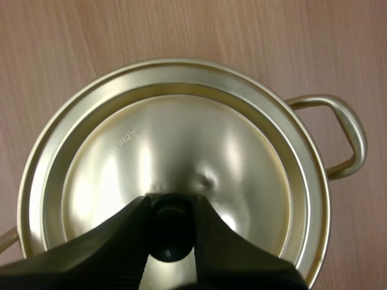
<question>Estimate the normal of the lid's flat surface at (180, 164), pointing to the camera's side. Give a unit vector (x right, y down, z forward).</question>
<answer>(0.01, 0.01, -1.00)</answer>
